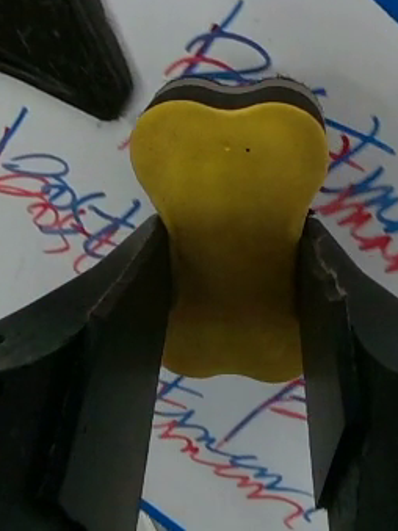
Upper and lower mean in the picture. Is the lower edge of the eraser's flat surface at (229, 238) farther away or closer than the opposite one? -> Farther away.
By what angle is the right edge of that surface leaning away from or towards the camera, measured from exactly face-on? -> 4° towards.
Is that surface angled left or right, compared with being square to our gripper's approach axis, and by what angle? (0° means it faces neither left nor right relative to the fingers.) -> 0°.
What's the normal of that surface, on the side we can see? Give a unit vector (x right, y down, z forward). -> [-0.10, 0.61, -0.79]
